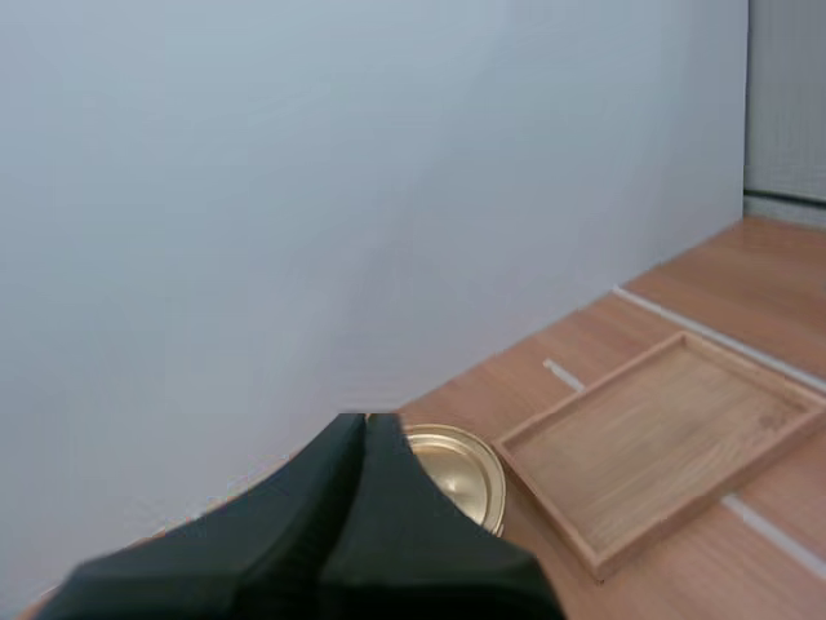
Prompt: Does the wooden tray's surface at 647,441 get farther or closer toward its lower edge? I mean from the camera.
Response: closer

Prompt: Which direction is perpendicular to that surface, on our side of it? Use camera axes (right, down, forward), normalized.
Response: x=-0.30, y=-0.81, z=-0.50

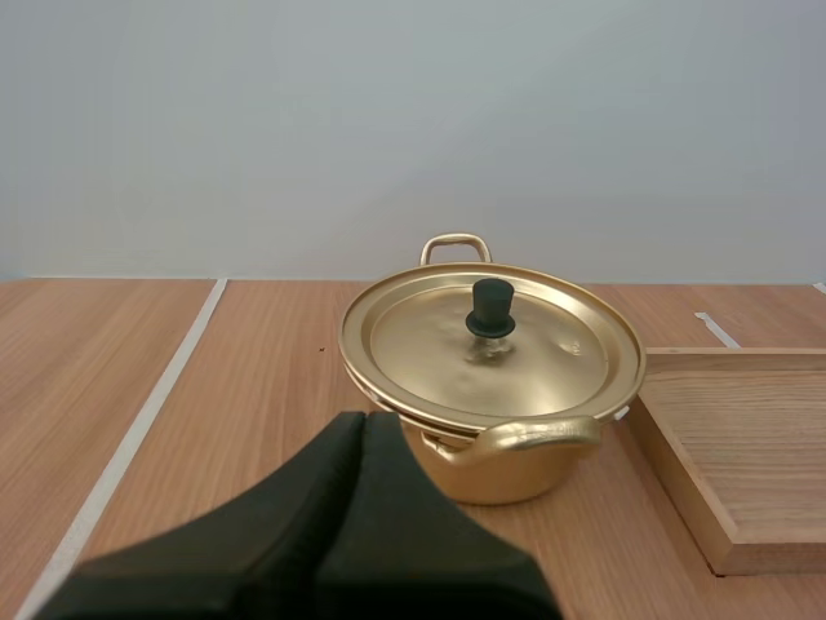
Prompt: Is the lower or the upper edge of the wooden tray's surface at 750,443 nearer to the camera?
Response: the lower edge

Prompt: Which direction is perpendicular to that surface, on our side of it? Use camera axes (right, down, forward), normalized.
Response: x=0.03, y=-0.86, z=-0.51

